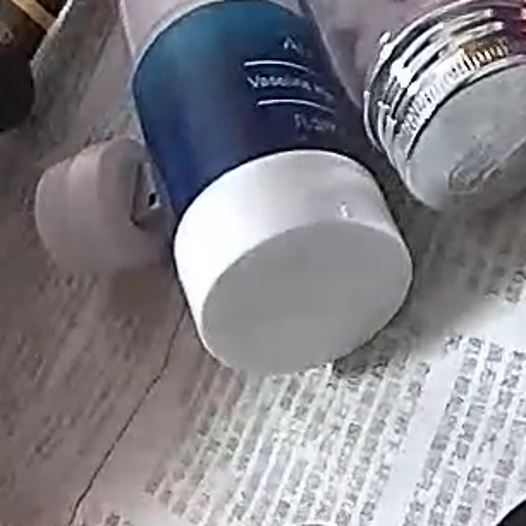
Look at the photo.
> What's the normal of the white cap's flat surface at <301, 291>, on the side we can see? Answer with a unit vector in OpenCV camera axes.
[0.25, 0.71, -0.66]
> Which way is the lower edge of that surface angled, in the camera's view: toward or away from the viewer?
away from the viewer
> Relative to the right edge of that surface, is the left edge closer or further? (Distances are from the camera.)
closer
